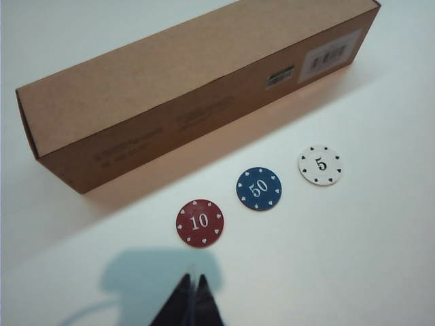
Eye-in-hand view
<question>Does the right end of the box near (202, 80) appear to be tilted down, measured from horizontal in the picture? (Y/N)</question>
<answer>N</answer>
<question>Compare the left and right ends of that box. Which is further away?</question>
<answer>Right</answer>
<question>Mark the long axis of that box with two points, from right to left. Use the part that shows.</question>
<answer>(380, 6) and (31, 150)</answer>
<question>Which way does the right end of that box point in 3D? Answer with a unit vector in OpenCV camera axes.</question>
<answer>[0.89, -0.43, 0.19]</answer>
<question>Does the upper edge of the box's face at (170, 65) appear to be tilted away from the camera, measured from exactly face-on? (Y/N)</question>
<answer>Y</answer>
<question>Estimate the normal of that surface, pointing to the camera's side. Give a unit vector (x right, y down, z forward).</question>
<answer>[-0.02, -0.42, -0.91]</answer>
